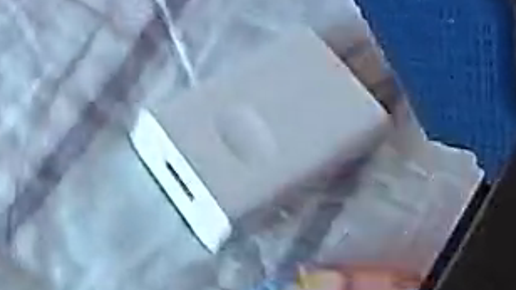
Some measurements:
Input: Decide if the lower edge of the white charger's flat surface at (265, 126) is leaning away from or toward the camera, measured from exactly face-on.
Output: Toward.
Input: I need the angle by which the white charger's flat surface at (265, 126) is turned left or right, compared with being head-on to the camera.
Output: Right by 14°.
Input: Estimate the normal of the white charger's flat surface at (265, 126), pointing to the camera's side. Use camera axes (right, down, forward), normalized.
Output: (0.21, -0.43, -0.88)
